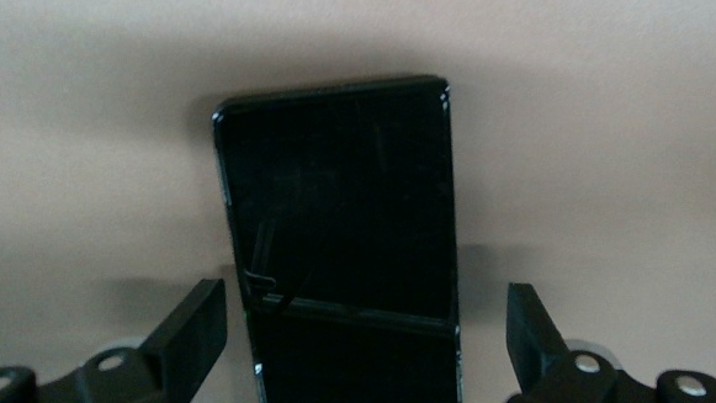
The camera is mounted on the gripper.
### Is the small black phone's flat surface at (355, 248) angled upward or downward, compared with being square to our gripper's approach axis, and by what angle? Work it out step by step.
Normal (right, down, forward): x=0.07, y=0.41, z=-0.91
Fingers: x=0.08, y=-0.27, z=0.96
Result: 9 degrees downward

